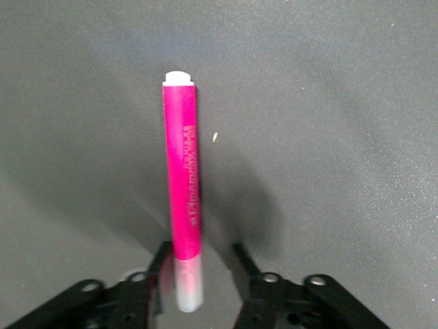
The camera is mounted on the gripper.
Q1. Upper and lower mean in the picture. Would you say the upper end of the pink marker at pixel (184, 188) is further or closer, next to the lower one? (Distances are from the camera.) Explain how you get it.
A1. Ends: upper (179, 71); lower (190, 312)
Axis, lower to upper (right, down, forward): [0.00, -0.96, -0.28]
Result: closer

